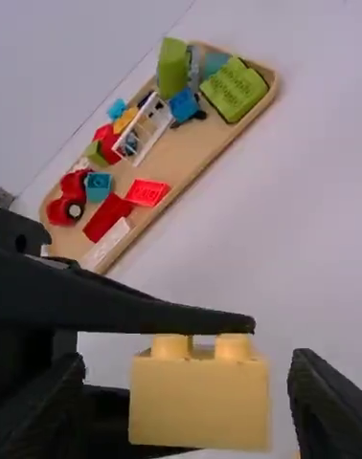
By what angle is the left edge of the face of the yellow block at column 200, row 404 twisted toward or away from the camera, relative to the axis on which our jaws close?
away from the camera by 5 degrees
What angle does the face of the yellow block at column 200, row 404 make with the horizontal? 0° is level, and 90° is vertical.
37 degrees
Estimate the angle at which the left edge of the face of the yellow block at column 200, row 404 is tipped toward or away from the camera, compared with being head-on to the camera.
away from the camera by 4 degrees
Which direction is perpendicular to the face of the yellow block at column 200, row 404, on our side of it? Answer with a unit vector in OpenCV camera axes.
x=-0.12, y=-0.21, z=-0.97
